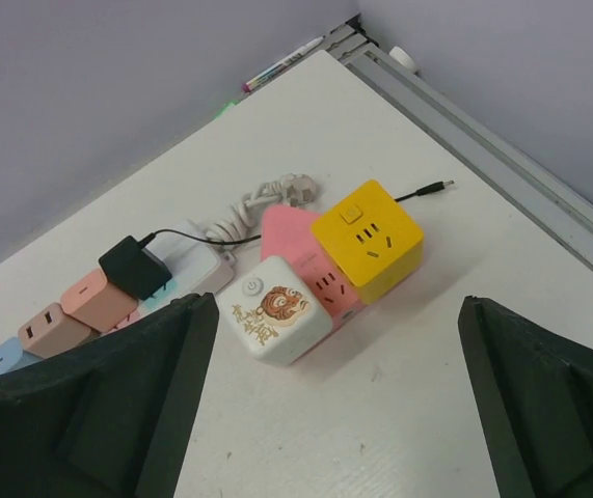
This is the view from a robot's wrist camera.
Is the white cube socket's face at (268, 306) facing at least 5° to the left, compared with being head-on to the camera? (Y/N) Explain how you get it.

Normal (right, down, forward): (-0.23, -0.35, -0.91)
Result: Y

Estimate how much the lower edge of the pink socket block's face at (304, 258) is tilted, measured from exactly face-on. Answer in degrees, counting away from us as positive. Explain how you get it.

Normal (right, down, forward): (-0.26, -0.36, -0.90)
Result: -20

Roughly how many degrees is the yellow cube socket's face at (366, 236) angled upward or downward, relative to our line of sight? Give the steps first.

Normal (right, down, forward): (-0.23, -0.34, -0.91)
Result: Upward by 22°.

